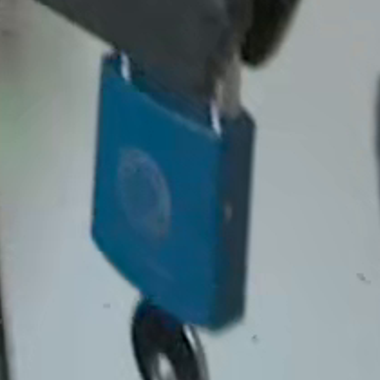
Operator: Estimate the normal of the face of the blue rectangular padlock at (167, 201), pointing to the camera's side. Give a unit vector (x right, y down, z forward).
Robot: [-0.66, 0.29, -0.69]
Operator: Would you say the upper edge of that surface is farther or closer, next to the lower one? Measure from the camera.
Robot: Closer
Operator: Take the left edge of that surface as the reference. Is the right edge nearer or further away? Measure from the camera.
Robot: Nearer
